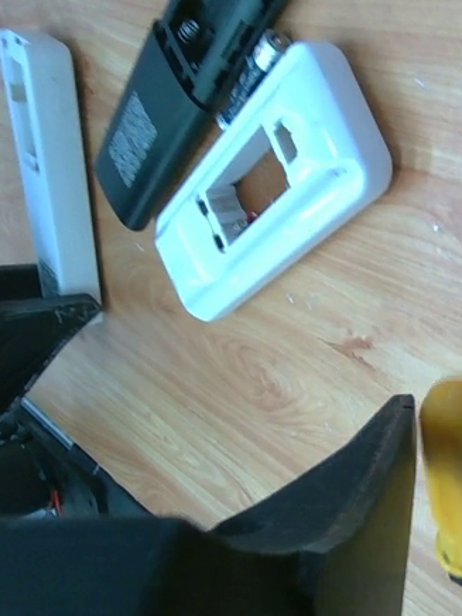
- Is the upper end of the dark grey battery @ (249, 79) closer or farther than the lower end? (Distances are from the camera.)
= closer
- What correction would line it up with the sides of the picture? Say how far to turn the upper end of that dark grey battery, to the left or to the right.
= turn it 32° left
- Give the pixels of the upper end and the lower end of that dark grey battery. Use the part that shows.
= (280, 31) and (220, 127)
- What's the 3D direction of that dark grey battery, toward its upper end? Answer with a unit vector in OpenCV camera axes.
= x=0.37, y=-0.41, z=-0.83
